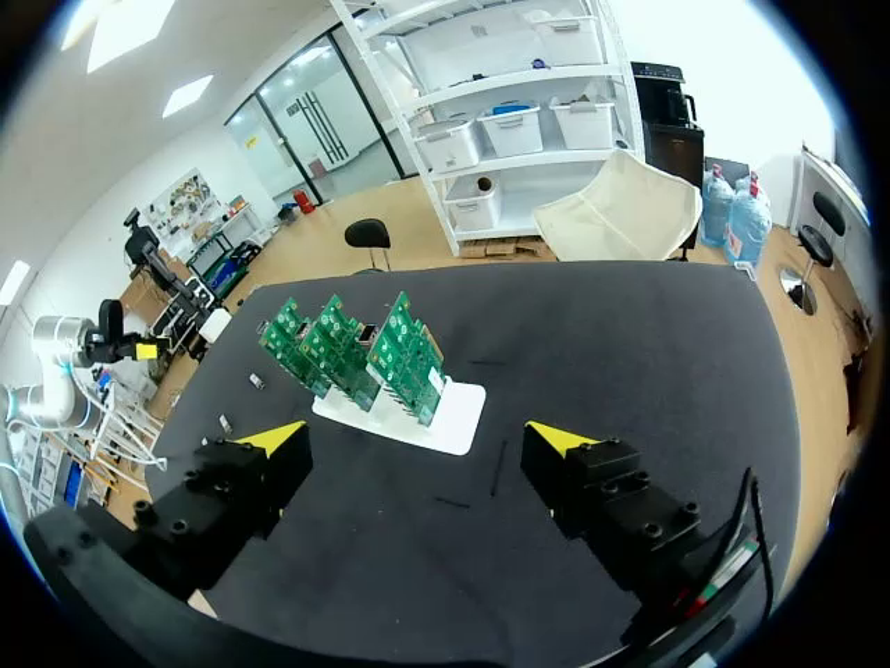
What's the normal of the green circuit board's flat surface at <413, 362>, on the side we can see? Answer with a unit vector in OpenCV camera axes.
[0.89, 0.08, -0.44]

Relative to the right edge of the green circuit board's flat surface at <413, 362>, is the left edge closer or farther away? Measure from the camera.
closer

